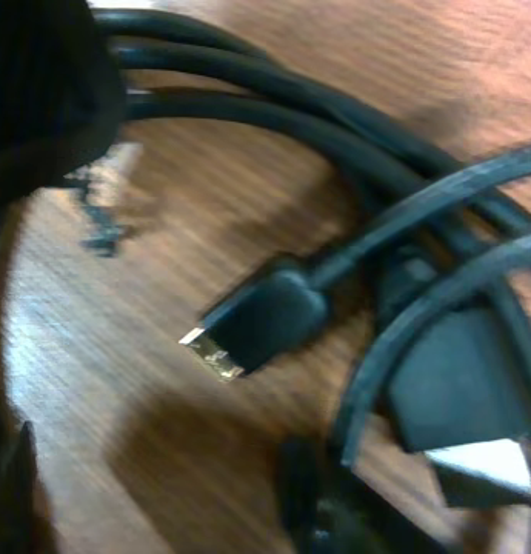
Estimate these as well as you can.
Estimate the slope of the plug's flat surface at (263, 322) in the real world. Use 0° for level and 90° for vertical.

18°.

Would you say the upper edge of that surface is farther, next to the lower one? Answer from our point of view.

Nope.

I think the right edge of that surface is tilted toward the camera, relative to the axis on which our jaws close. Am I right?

Yep.

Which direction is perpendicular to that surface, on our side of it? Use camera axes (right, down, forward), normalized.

(-0.11, 0.23, -0.97)

